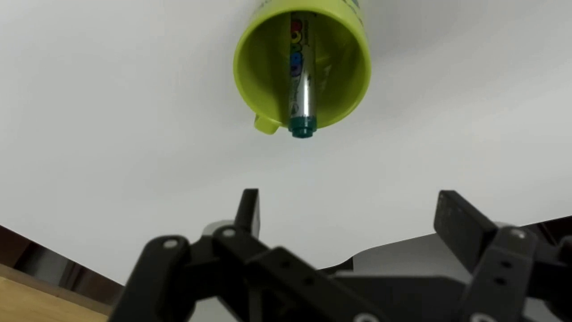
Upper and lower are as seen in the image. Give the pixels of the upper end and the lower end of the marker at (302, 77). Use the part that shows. (302, 11) and (302, 137)
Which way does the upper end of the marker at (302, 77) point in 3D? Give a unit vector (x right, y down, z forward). [0.00, -0.99, 0.17]
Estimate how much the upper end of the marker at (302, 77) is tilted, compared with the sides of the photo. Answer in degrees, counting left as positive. 0
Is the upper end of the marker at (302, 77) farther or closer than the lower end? farther
